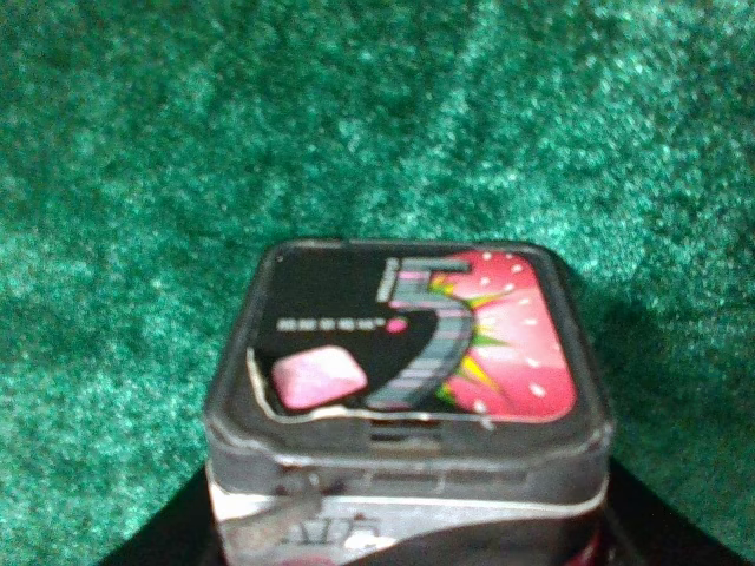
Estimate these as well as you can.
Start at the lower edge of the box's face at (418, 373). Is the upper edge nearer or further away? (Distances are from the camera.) further away
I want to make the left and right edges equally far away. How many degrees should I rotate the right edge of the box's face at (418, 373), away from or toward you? turn it toward me by 3°
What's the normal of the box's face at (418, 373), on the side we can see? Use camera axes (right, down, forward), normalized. [0.00, -0.79, -0.62]
